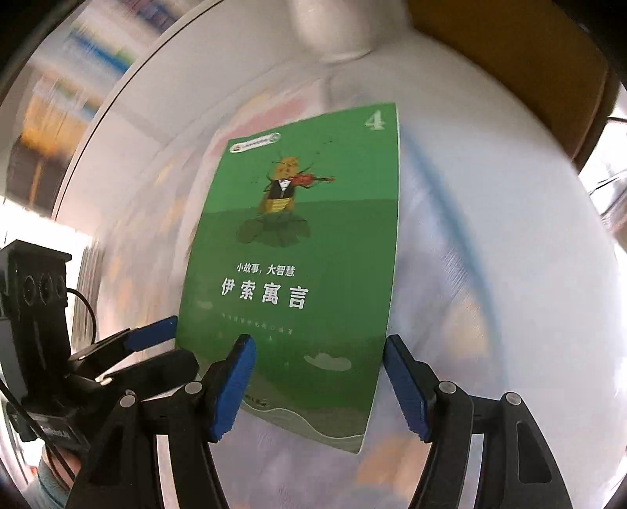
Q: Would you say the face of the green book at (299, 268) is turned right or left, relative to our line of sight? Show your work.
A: Normal (right, down, forward): (-0.42, -0.30, -0.86)
Result: left
